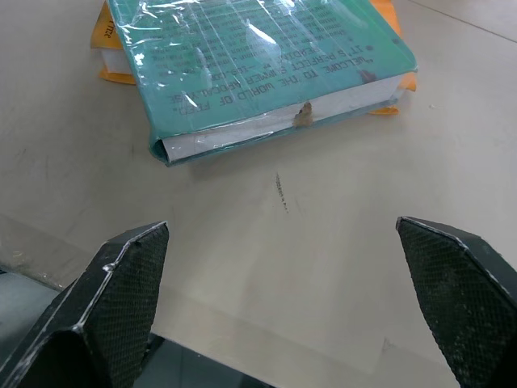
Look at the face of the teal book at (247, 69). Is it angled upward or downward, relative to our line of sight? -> upward
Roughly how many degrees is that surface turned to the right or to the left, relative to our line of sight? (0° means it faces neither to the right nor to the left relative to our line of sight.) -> to the right by 4 degrees
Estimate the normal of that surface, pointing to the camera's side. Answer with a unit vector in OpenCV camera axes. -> [0.07, -0.47, -0.88]
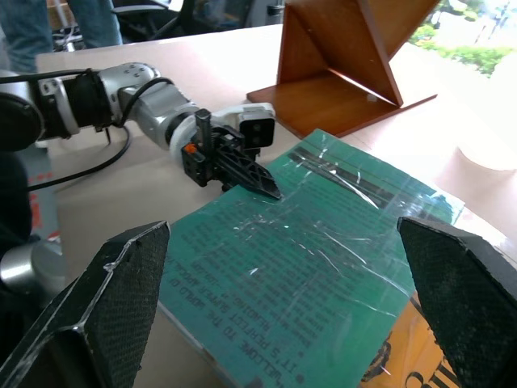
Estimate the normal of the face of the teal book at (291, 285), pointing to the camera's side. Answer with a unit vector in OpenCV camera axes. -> [0.03, -0.73, -0.69]
